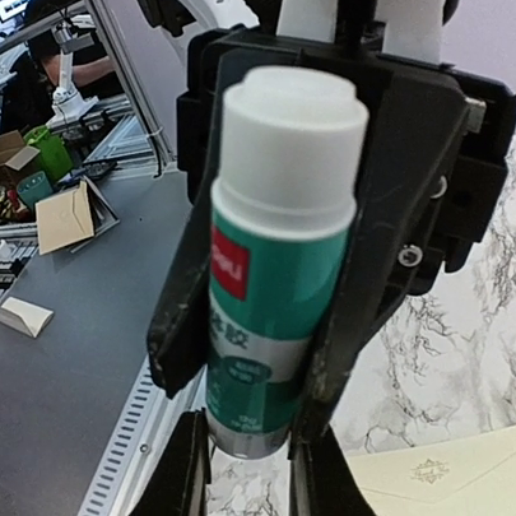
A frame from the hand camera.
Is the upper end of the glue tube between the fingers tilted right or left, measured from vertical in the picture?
Right.
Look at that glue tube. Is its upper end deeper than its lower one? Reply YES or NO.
NO
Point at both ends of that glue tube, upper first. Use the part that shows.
x=299, y=68 and x=240, y=457
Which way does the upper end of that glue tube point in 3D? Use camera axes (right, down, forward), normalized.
x=0.10, y=-0.80, z=-0.59
